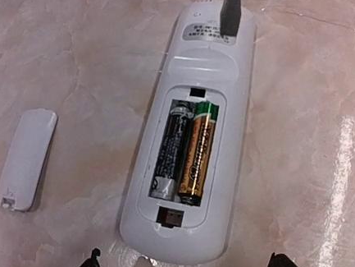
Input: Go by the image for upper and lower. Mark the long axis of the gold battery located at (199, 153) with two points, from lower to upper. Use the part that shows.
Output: (187, 204) and (209, 102)
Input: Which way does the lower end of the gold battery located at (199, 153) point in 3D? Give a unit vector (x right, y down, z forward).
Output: x=-0.22, y=0.91, z=-0.36
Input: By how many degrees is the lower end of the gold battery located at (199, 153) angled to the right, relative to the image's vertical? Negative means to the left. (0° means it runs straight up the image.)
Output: -12
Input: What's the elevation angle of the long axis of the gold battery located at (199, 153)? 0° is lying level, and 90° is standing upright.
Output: 0 deg.
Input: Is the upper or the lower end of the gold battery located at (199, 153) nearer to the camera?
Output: The lower end.
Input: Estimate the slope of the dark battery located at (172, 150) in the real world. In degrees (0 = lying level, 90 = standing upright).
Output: 1 deg.
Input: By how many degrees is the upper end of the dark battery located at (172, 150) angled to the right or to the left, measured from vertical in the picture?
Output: 14 deg to the right.
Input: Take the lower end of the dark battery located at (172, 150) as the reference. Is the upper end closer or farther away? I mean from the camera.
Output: Farther away.
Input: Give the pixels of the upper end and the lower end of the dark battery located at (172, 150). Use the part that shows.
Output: (185, 101) and (160, 198)
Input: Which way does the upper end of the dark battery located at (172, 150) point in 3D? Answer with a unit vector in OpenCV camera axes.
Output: x=0.23, y=-0.91, z=0.34
